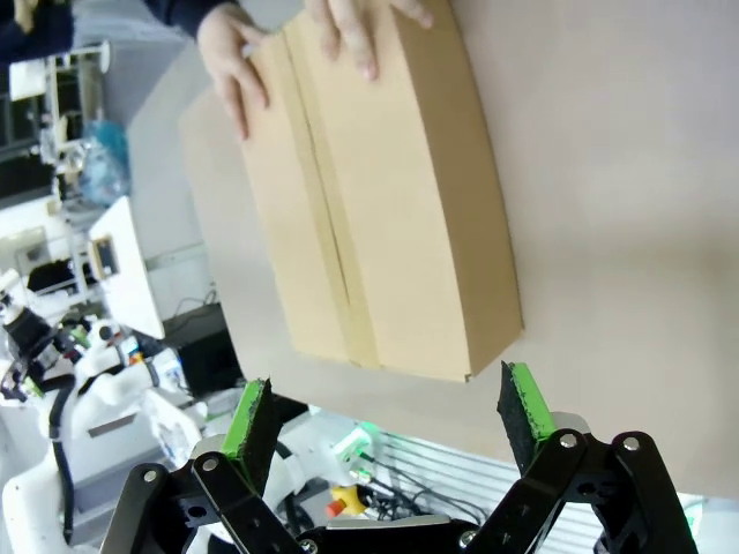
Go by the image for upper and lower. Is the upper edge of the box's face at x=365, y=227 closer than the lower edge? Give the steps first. Normal (right, down, forward): (-0.68, 0.27, -0.68)
Result: yep
